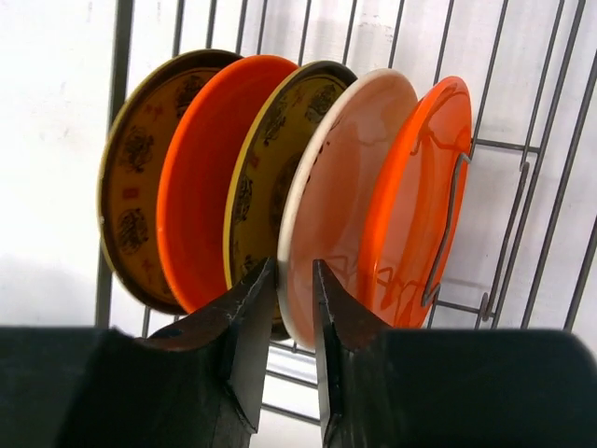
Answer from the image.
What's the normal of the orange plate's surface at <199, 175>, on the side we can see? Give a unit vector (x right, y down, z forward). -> x=0.84, y=0.21, z=-0.49
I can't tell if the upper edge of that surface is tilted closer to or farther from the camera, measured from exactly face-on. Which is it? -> Closer to the camera.
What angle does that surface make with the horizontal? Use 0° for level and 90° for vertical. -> 73°.
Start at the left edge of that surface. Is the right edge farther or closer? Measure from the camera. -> Farther.
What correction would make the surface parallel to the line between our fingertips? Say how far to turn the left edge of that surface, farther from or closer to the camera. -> Turn it farther from the camera by 59°.
